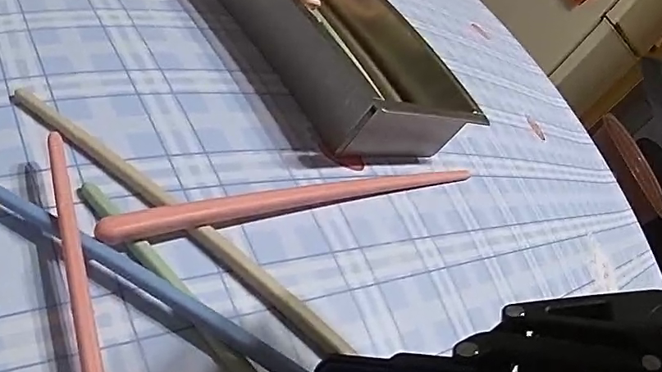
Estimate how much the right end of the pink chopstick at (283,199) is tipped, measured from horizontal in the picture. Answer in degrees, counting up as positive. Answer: 9
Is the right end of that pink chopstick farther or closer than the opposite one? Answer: farther
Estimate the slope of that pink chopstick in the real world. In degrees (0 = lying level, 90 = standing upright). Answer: 2°
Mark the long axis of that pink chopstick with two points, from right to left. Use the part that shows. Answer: (470,176) and (94,235)
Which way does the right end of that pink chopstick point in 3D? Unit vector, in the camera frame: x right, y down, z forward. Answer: x=0.67, y=-0.10, z=0.74
